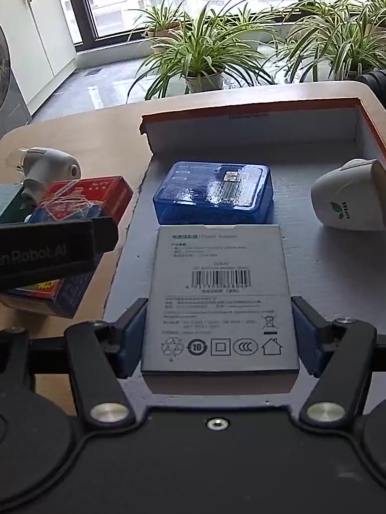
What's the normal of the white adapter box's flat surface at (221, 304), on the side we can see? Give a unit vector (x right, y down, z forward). [-0.07, -0.67, -0.74]
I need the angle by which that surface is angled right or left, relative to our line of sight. left by 1°
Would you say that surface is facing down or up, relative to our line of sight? up
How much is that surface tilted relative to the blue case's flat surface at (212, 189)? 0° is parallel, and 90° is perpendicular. 8°
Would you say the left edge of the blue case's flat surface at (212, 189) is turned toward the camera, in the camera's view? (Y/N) N
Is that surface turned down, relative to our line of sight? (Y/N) N
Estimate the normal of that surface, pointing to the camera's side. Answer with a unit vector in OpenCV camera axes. [-0.20, -0.62, -0.76]
